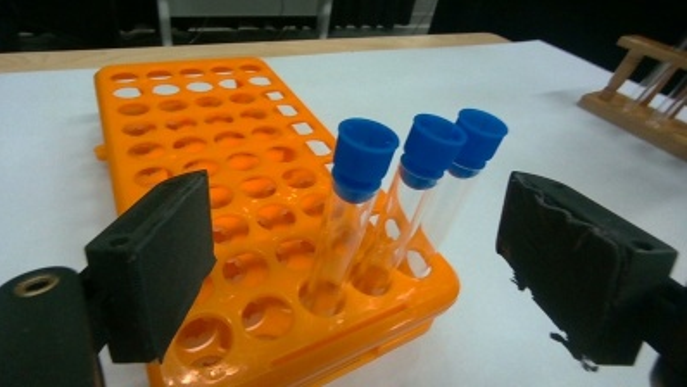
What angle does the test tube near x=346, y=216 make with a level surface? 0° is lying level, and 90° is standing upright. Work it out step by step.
Ends: upper x=372, y=121; lower x=319, y=315
Axis, lower to upper (right, down, forward): (0.18, -0.69, -0.70)
Up: (0.18, -0.74, -0.65)
Result: 86°

